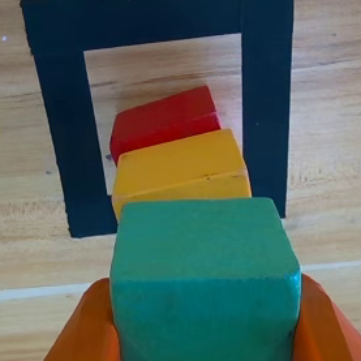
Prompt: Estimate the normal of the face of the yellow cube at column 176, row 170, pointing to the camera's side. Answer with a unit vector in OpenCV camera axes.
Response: [-0.24, -0.85, -0.47]

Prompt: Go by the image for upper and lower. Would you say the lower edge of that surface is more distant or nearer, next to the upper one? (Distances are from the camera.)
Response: Nearer.

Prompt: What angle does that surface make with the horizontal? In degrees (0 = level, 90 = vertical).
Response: 84 degrees.

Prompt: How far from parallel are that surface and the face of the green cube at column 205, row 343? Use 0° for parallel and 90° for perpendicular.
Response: 81 degrees.

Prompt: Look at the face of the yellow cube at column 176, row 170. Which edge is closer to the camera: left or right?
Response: Right.

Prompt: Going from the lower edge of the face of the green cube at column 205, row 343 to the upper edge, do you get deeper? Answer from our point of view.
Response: No.

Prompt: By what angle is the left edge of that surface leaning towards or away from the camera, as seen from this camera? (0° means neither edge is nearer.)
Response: Towards by 5 degrees.

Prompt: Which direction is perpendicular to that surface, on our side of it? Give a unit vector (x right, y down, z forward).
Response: [0.03, 0.33, -0.94]

